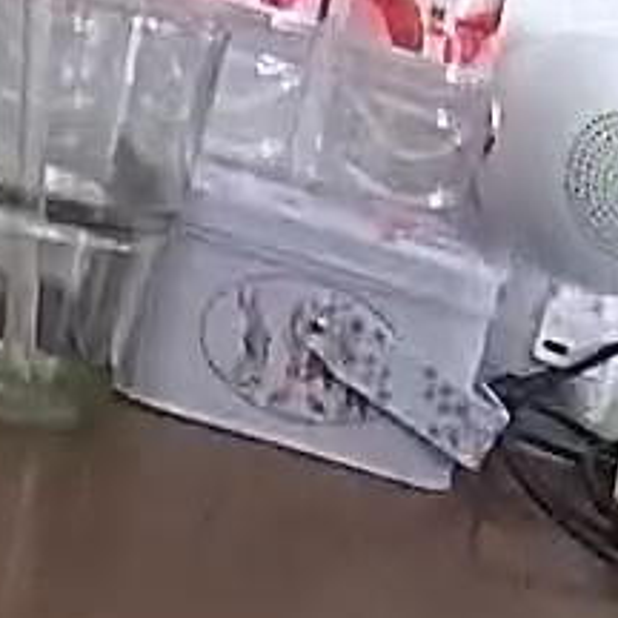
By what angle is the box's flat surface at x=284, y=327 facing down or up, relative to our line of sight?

10 degrees down

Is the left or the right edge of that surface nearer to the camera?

left

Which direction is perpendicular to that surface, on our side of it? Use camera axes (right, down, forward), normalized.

[0.25, 0.16, -0.95]

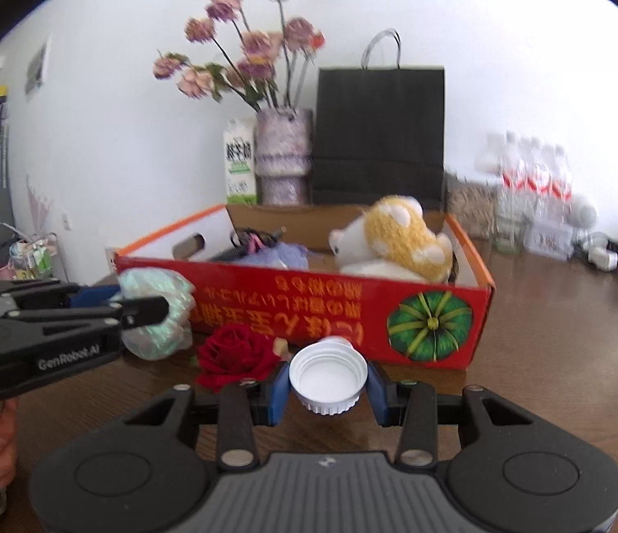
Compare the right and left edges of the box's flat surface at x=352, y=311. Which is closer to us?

right

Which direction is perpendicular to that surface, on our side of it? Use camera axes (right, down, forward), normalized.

[-0.27, 0.40, -0.87]

